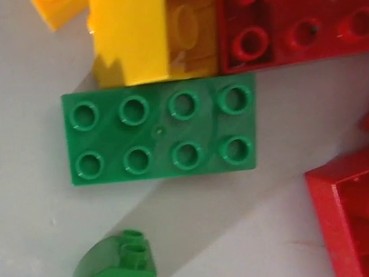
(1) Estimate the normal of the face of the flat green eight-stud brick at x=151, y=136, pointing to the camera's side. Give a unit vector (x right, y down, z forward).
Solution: (0.17, 0.08, -0.98)
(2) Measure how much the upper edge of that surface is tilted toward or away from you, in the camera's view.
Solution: toward by 4 degrees
